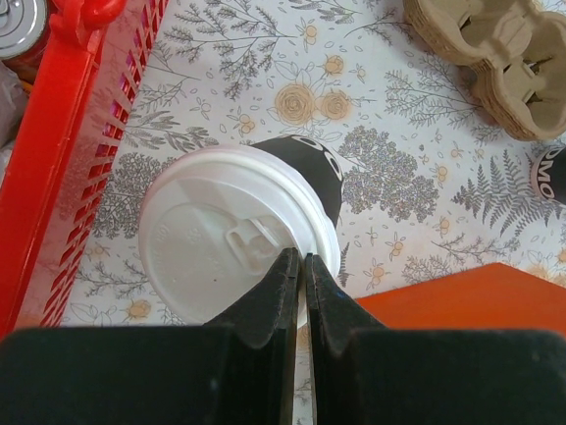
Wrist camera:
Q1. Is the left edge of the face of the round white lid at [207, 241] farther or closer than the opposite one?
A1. farther

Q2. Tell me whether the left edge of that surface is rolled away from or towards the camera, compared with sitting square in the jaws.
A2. away

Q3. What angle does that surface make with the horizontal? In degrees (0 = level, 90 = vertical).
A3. 32°

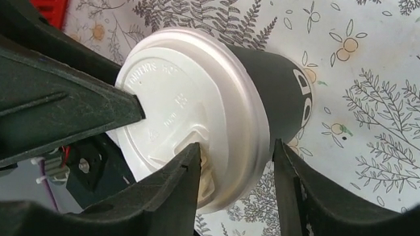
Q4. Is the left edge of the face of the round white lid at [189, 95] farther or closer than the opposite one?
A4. farther

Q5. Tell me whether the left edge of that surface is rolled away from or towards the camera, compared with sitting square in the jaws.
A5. away

